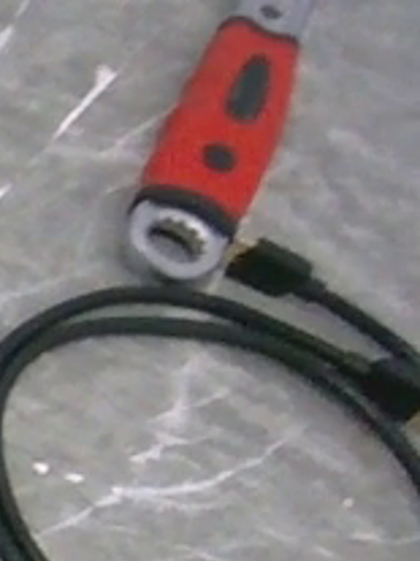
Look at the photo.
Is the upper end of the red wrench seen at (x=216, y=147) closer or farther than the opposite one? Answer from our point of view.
Farther.
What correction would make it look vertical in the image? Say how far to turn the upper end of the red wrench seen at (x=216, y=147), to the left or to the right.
Turn it left by 23°.
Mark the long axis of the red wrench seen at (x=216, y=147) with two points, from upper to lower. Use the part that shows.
(x=280, y=0) and (x=160, y=278)
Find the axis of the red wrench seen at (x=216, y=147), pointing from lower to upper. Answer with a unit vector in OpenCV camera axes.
(0.17, -0.65, 0.74)
